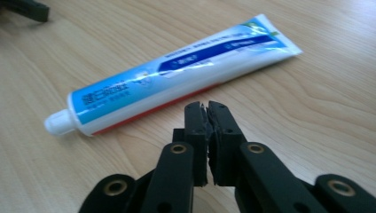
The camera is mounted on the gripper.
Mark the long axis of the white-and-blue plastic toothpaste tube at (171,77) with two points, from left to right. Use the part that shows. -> (47,130) and (293,25)
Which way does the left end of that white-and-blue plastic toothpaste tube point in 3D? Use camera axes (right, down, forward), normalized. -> [-0.89, 0.42, -0.21]
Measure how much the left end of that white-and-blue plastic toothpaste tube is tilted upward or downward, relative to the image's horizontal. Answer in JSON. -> {"direction": "down", "degrees": 23}
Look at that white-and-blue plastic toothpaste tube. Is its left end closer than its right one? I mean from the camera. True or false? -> true
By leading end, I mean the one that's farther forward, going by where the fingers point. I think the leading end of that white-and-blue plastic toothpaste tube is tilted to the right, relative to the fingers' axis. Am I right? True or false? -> true
